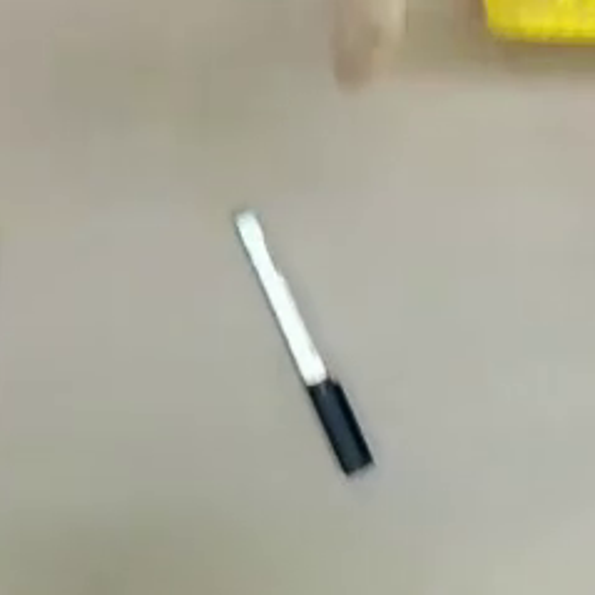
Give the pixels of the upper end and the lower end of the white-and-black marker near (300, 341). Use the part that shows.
(237, 214) and (360, 471)

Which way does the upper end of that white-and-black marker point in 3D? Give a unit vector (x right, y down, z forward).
(-0.44, -0.89, 0.13)

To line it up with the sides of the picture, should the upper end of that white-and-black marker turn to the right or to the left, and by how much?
turn it 26° right

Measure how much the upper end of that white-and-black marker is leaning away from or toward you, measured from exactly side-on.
5° away

